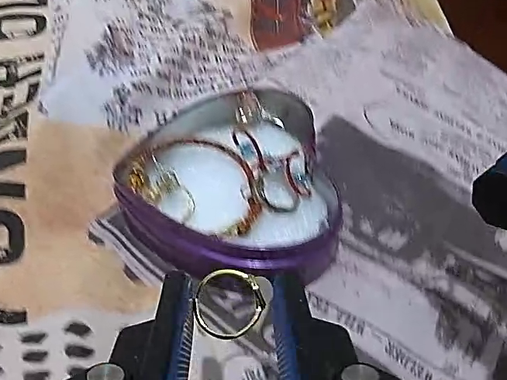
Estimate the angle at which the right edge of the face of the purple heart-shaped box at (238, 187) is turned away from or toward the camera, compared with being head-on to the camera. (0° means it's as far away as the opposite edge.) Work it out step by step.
Normal (right, down, forward): [-0.04, -0.65, -0.76]
Result: Toward the camera by 5 deg.
